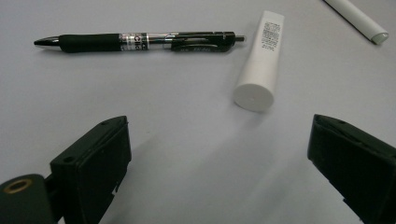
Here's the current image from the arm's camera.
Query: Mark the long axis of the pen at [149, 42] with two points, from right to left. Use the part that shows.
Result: [244, 41] and [34, 43]
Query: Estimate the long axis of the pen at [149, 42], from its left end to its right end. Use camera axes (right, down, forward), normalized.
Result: [0.98, -0.08, 0.20]
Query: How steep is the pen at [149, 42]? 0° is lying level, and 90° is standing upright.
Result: 1°
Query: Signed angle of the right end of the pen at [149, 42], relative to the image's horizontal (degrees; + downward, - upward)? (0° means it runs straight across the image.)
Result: -1
